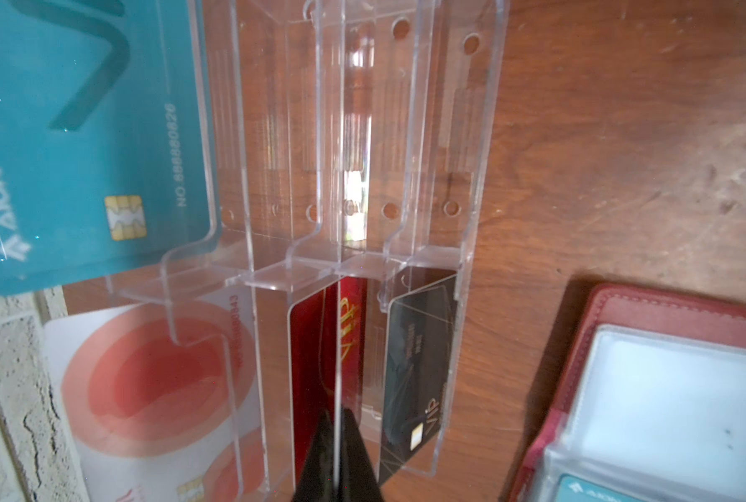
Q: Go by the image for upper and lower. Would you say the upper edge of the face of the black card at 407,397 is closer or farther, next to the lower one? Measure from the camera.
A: Closer
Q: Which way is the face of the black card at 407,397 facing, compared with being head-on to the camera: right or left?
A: Right
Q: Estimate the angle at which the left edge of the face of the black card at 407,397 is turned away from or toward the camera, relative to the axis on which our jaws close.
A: Toward by 35°
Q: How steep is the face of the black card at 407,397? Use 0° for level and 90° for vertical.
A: 56°
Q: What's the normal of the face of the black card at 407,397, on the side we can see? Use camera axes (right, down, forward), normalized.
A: x=0.68, y=0.23, z=-0.70
